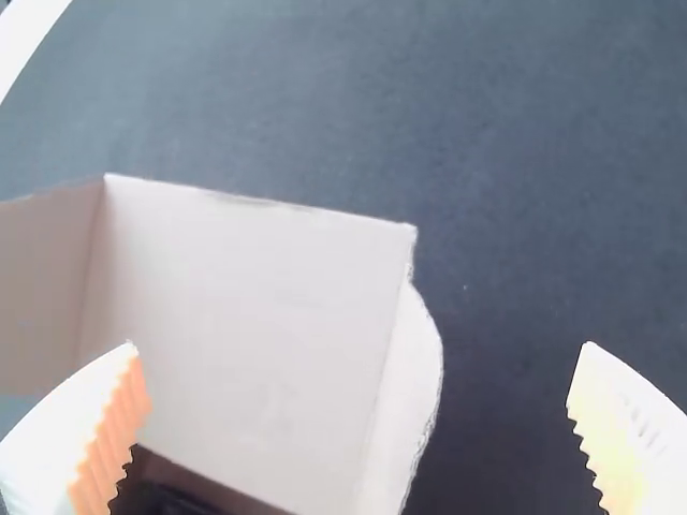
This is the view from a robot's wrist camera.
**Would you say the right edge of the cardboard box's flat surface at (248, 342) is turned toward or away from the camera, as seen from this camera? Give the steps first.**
Normal (right, down, forward): (-0.30, -0.07, -0.95)
Result: Toward the camera.

